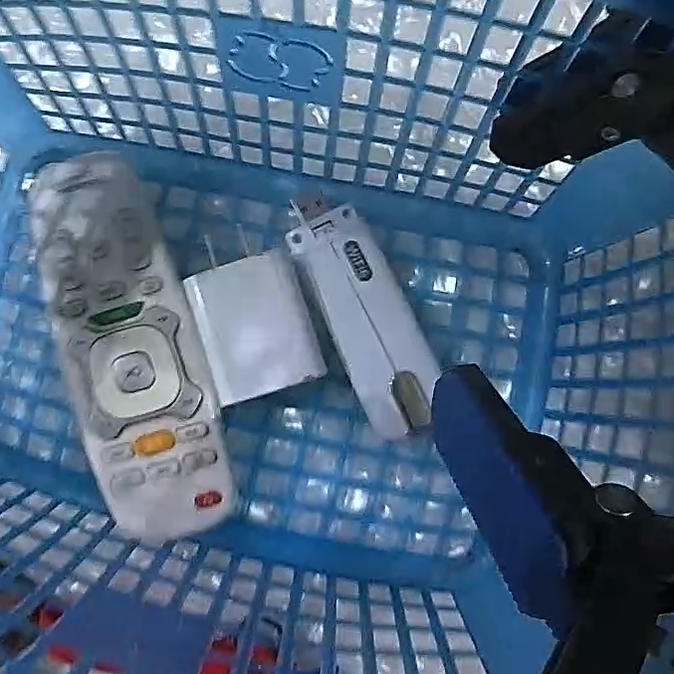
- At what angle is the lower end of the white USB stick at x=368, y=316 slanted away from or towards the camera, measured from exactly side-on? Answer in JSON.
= {"direction": "towards", "degrees": 5}
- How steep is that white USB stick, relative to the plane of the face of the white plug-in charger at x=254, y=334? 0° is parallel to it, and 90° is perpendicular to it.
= 1 degree
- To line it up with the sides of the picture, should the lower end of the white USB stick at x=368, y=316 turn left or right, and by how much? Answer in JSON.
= {"turn": "left", "degrees": 25}
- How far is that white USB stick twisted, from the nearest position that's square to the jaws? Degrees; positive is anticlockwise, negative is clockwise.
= 27
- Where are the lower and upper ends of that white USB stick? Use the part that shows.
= x=421, y=430 and x=313, y=202
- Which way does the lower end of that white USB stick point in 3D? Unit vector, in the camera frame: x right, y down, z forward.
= x=0.42, y=0.90, z=-0.08
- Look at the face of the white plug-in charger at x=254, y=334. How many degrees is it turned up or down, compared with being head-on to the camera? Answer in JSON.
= {"direction": "up", "degrees": 7}
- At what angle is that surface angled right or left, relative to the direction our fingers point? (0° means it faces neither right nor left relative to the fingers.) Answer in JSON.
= {"direction": "left", "degrees": 6}
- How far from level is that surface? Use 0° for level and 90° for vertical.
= 4 degrees
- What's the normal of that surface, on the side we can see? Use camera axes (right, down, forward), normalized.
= x=0.13, y=-0.12, z=-0.98
